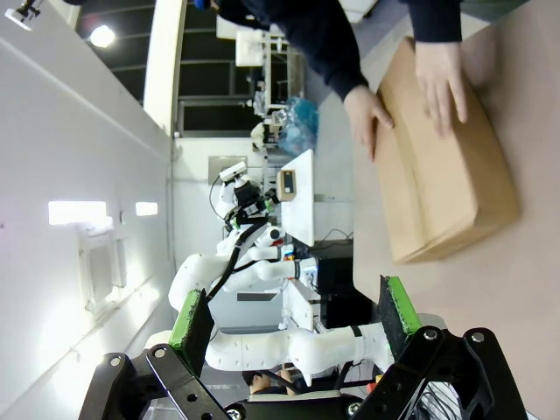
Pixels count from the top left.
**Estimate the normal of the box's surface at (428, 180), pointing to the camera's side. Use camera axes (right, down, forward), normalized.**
x=-0.99, y=0.02, z=-0.16

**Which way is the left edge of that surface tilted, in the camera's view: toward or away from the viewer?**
Away.

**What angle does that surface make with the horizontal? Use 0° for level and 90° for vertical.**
1 degree.

